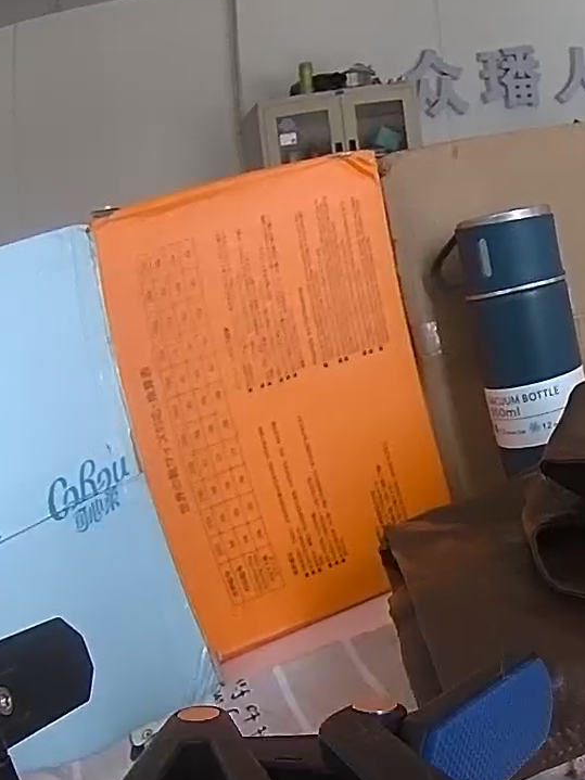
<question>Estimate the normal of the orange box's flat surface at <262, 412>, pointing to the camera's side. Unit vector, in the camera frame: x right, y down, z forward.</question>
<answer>[0.12, 0.05, -0.99]</answer>
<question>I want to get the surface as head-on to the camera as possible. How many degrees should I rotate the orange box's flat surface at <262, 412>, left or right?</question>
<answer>Turn it 5° left</answer>
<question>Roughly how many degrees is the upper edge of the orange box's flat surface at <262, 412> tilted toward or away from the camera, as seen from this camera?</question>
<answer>4° toward</answer>
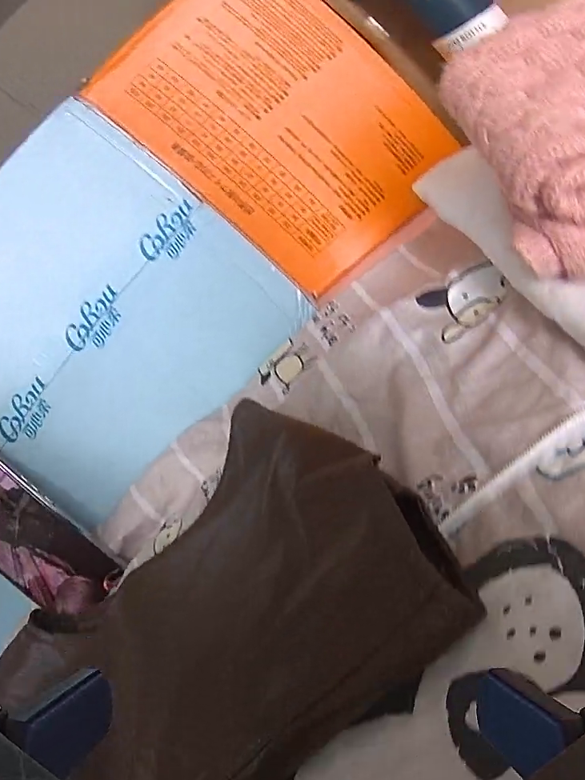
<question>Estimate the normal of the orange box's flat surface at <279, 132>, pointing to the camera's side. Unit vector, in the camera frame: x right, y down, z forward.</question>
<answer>[0.08, 0.42, -0.90]</answer>
